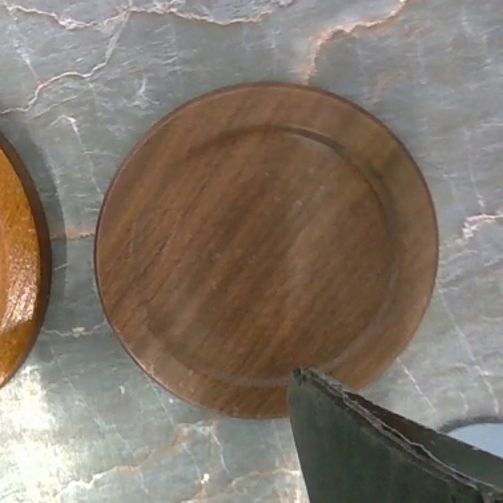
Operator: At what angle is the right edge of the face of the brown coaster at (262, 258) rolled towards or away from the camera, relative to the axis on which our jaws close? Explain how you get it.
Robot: Normal (right, down, forward): (0.04, 0.10, -0.99)
Line between the fingertips: (0.98, 0.01, 0.20)
Result: 10° towards
